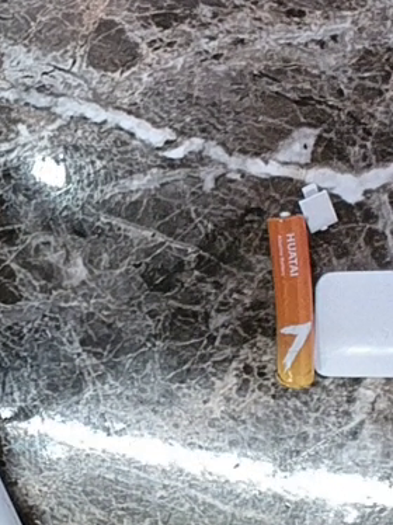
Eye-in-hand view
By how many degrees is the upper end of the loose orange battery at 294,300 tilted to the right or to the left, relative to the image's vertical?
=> left by 3 degrees
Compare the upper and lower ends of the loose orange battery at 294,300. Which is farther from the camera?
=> lower
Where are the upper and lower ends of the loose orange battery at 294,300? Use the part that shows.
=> 286,212 and 294,389
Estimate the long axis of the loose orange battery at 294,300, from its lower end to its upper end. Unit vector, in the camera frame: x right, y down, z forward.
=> x=-0.11, y=-0.99, z=-0.08
